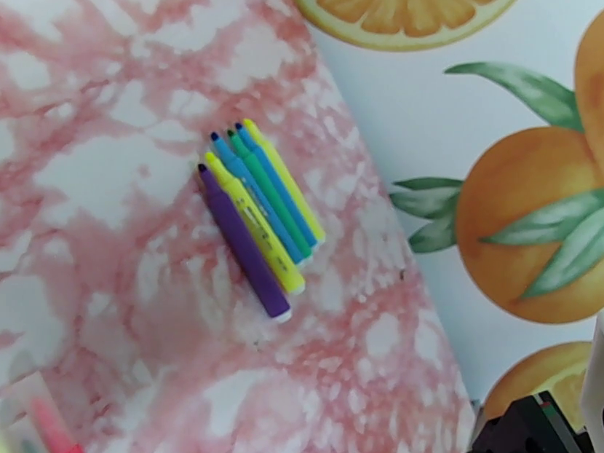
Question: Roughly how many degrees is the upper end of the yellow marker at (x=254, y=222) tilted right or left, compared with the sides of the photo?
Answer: 33 degrees left

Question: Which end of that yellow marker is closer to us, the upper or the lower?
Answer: upper

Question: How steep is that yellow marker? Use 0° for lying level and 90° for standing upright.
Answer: 1 degree

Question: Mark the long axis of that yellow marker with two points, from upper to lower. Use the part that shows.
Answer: (x=209, y=151) and (x=300, y=293)

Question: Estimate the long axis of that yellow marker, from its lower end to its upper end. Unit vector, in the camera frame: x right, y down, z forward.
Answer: x=-0.51, y=-0.83, z=-0.22

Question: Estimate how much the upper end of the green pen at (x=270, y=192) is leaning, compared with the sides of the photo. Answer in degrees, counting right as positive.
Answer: -33

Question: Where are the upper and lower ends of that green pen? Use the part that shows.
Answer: (x=229, y=129) and (x=310, y=256)

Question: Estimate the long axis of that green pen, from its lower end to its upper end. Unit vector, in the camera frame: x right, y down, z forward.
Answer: x=-0.53, y=-0.84, z=-0.16

